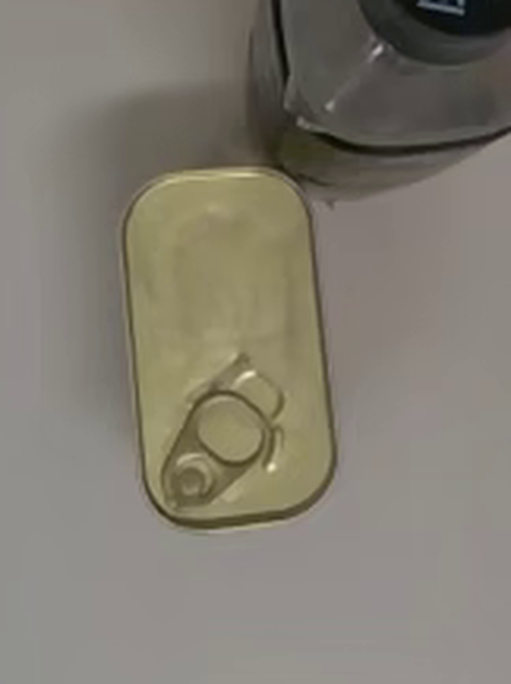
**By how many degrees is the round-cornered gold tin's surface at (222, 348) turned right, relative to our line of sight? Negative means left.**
3

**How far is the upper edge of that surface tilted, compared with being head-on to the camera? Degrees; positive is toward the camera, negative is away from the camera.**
1

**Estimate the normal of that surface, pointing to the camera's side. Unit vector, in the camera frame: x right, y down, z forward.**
(0.08, 0.01, -1.00)

